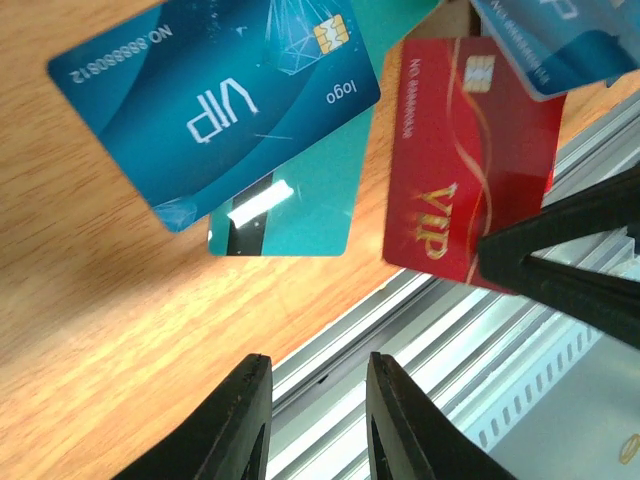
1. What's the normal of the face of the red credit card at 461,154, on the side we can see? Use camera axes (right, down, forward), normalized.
(-0.49, 0.28, -0.82)
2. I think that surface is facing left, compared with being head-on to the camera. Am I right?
Yes.
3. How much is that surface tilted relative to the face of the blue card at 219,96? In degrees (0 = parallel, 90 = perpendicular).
58 degrees.
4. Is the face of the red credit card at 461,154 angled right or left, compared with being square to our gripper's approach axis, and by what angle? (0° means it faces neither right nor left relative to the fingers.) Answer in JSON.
{"direction": "left", "degrees": 29}
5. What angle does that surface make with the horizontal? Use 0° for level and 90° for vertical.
58 degrees.
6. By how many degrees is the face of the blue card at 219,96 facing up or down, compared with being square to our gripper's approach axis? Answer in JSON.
{"direction": "up", "degrees": 5}
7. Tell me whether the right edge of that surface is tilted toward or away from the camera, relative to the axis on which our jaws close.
Away.
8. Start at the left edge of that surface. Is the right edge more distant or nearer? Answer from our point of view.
More distant.
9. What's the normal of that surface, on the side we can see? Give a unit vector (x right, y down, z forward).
(0.48, 0.32, -0.82)
